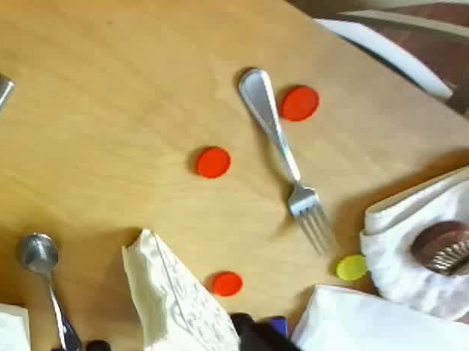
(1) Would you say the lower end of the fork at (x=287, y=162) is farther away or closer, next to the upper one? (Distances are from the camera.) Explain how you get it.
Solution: Ends: lower (x=328, y=254); upper (x=248, y=71)
Axis, upper to lower (right, down, forward): [0.37, 0.76, 0.53]
Result: farther away
